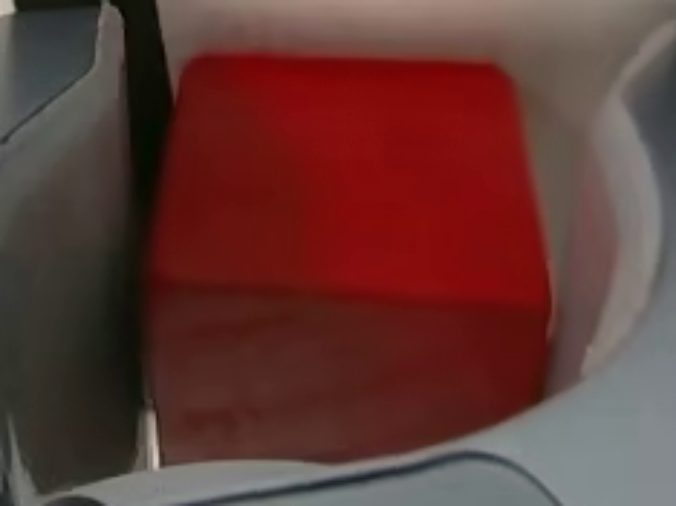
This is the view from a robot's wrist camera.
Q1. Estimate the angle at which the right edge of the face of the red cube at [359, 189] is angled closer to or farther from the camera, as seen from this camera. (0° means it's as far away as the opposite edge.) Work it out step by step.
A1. Normal (right, down, forward): x=0.07, y=-0.69, z=-0.72
Result: 7° farther

